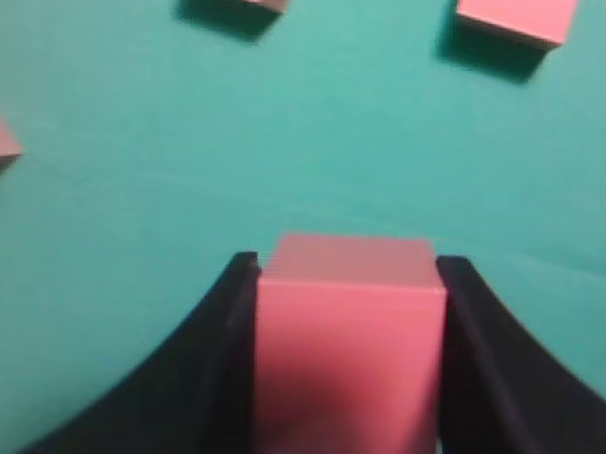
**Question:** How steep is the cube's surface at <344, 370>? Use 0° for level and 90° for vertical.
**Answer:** 8 degrees

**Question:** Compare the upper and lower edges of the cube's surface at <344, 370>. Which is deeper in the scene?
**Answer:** Lower

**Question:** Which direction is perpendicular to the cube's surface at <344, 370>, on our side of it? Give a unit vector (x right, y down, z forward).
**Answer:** [-0.07, 0.23, -0.97]

